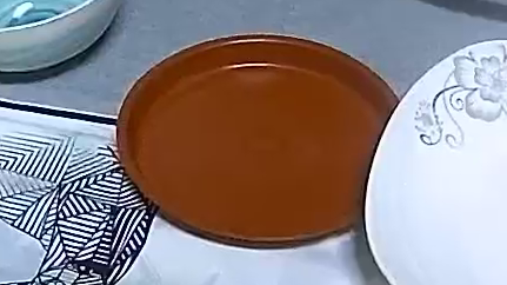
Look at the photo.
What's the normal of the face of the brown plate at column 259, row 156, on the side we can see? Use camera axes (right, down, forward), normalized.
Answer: x=-0.01, y=-0.70, z=-0.71
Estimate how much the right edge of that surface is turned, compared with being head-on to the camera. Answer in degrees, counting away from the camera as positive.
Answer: -1
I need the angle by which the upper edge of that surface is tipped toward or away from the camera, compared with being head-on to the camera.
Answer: 44 deg away.
